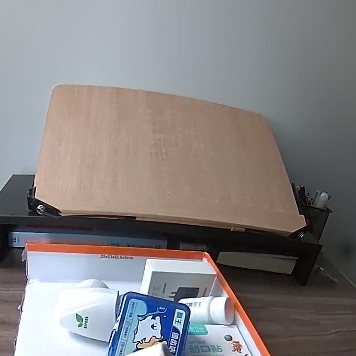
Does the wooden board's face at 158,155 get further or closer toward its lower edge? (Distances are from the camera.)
closer
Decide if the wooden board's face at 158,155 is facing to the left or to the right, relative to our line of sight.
right
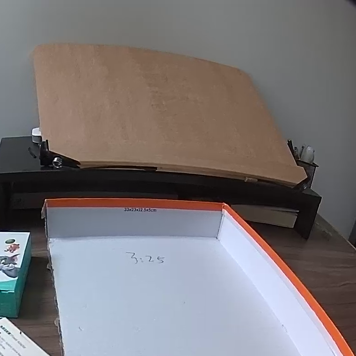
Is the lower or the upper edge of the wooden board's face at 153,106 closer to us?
lower
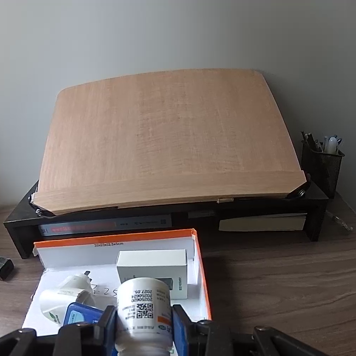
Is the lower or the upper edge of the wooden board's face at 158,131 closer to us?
lower
